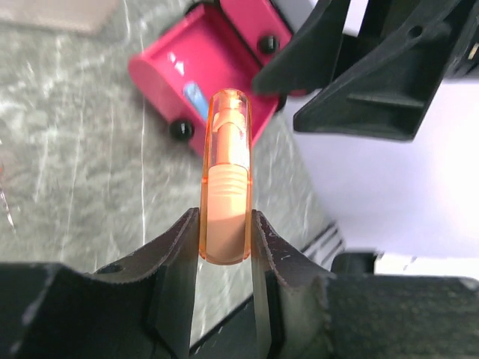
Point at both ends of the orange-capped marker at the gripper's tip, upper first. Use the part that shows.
x=228, y=89 and x=223, y=264
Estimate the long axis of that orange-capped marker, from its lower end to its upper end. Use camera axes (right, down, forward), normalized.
(0.02, -0.98, 0.19)
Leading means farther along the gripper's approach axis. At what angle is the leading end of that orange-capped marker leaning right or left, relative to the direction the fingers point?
right by 1 degree
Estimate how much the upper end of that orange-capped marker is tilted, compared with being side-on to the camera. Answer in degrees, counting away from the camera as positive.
12
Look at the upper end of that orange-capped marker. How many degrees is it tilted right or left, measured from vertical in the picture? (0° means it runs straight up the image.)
right by 2 degrees
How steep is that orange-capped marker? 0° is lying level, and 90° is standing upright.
13 degrees
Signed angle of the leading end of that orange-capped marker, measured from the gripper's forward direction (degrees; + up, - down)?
29
